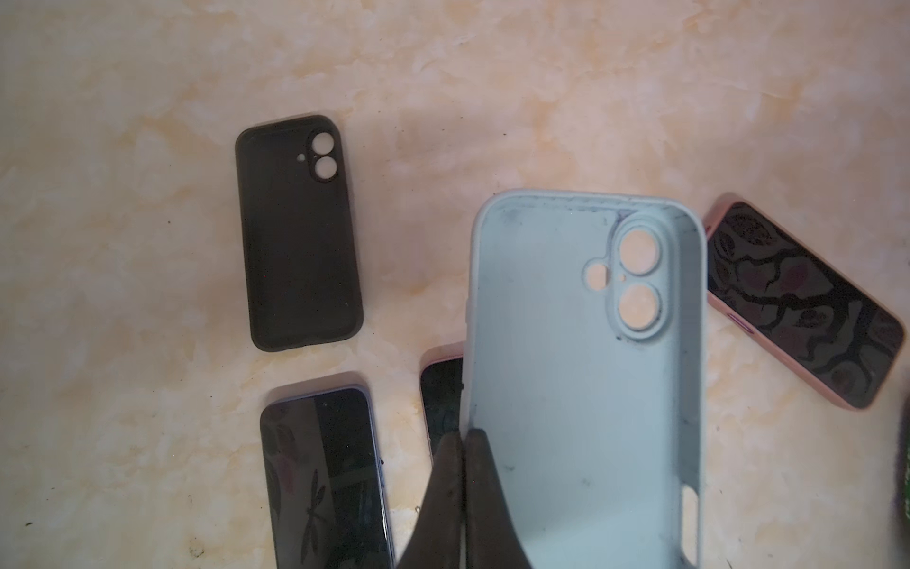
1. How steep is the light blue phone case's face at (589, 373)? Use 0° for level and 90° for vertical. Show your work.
Normal (right, down, forward): (0.08, 0.00, -1.00)
Up: (0.02, -0.08, -1.00)
Result: 6°.
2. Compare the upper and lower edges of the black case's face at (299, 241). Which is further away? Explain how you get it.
Normal (right, down, forward): (0.03, -0.08, -1.00)
Result: The upper edge.
